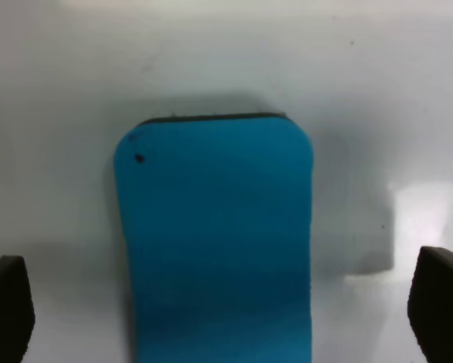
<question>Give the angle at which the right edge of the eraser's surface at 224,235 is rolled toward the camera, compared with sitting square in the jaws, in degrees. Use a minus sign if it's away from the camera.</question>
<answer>2</answer>
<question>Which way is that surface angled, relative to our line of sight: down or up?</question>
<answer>down</answer>
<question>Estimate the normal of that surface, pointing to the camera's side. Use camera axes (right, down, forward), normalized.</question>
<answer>x=0.01, y=0.20, z=-0.98</answer>
